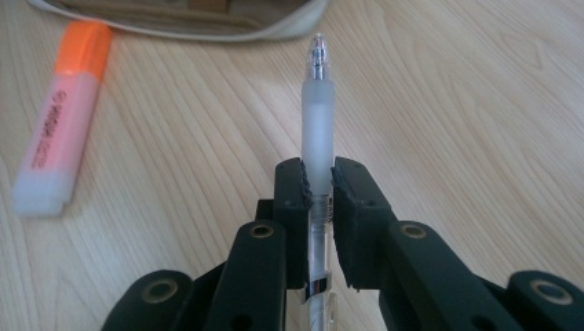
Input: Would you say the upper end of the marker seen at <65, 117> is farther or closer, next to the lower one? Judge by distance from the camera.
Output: farther
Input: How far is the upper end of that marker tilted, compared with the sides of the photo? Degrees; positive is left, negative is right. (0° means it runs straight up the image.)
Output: -16
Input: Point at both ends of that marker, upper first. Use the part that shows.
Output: <93, 19> and <36, 217>
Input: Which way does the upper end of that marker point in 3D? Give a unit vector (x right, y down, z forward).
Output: (-0.05, -0.92, 0.38)
